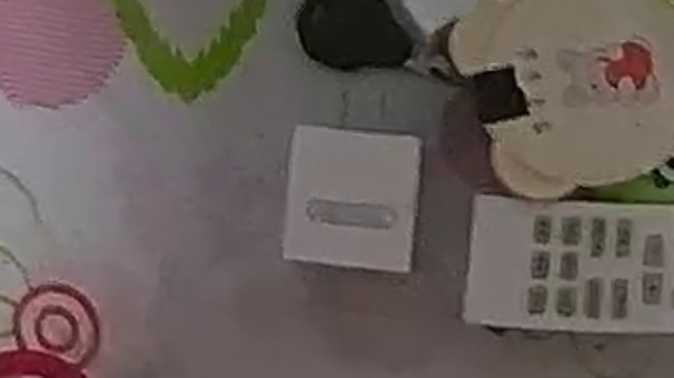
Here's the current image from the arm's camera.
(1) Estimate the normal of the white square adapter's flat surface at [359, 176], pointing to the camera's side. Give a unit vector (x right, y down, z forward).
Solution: x=-0.09, y=-0.12, z=-0.99
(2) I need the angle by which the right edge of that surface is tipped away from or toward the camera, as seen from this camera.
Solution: 4 degrees toward the camera
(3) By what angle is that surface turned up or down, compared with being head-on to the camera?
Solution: 7 degrees up
